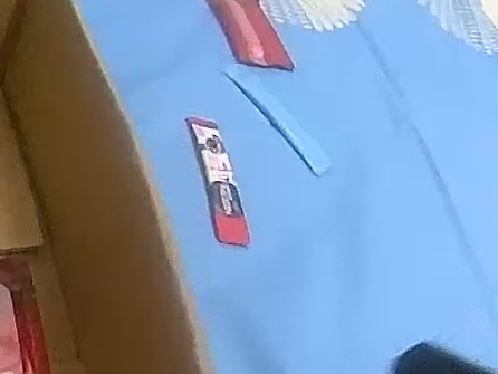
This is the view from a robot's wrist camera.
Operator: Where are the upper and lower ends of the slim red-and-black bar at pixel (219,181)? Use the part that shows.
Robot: (200,113) and (236,250)
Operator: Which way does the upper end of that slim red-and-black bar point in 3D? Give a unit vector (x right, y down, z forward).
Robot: (-0.24, -0.77, 0.59)
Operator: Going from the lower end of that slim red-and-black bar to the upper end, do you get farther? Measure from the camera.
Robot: yes
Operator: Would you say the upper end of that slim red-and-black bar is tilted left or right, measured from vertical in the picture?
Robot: left
